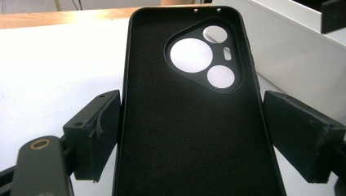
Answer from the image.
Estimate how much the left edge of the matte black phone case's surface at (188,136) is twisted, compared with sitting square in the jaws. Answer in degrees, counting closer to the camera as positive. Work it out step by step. Normal (right, down, forward): (0.02, -0.43, -0.90)
Line between the fingertips: (1.00, 0.00, 0.00)
Result: 1
